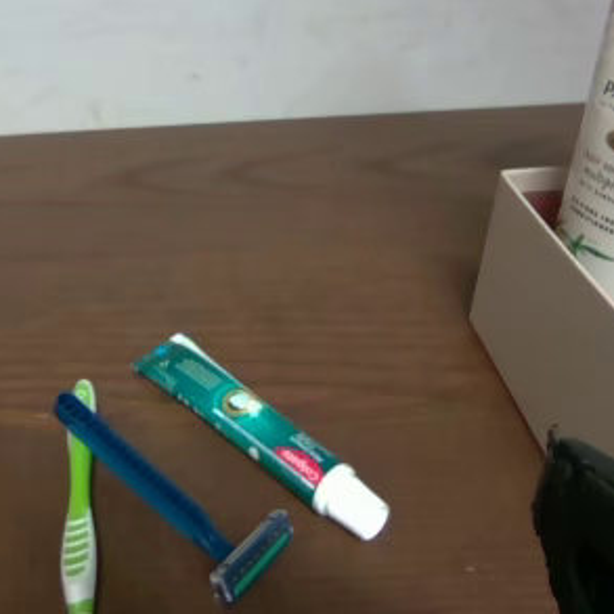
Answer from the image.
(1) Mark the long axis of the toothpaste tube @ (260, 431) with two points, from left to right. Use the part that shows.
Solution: (150, 343) and (382, 527)
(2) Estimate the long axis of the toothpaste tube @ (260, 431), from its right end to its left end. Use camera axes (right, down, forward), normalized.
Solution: x=-0.73, y=-0.43, z=0.53
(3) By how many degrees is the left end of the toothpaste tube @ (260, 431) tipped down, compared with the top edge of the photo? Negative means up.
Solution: -38
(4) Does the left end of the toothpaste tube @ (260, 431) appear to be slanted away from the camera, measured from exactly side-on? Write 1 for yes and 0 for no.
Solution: 1
